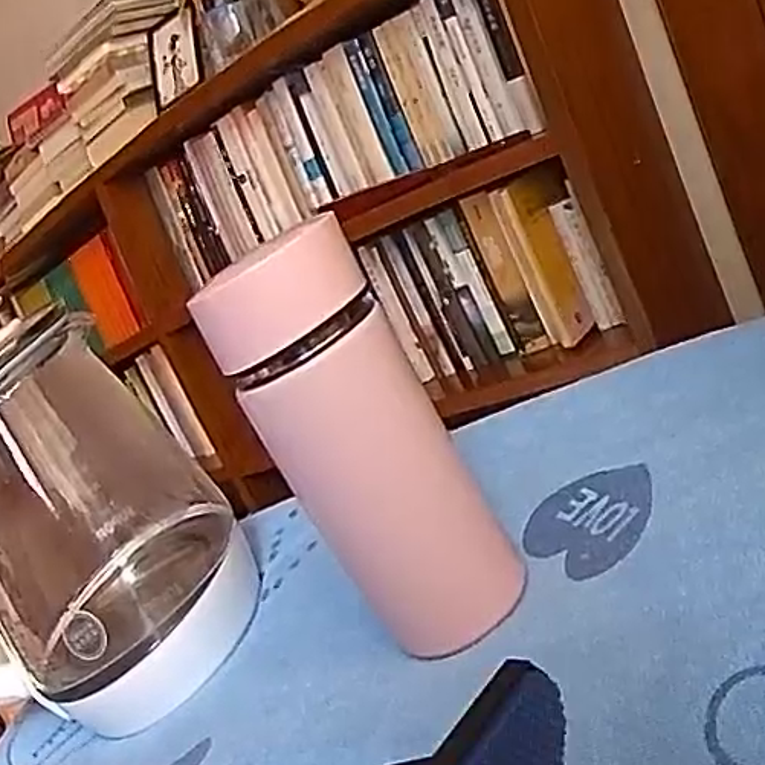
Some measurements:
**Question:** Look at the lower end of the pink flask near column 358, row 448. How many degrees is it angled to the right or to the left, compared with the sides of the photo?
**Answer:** Right by 29°.

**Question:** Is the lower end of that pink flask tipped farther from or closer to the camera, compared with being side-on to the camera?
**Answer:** Farther.

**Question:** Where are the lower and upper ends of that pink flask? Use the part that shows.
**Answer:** column 475, row 640 and column 259, row 248

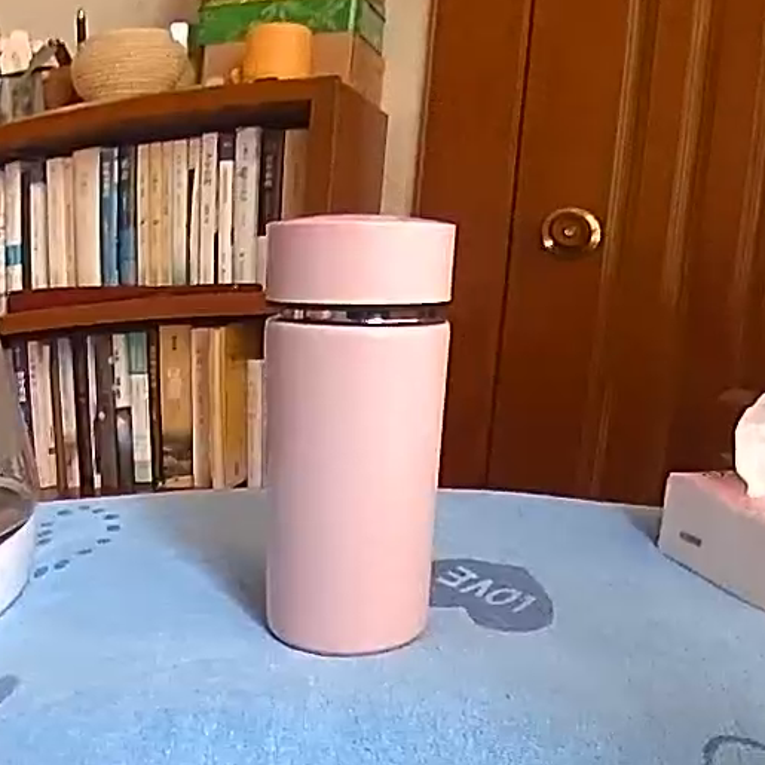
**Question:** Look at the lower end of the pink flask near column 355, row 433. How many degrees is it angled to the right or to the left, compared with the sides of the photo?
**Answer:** Left by 1°.

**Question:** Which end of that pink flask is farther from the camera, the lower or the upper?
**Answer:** Lower.

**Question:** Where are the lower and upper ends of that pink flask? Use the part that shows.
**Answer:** column 354, row 657 and column 360, row 212

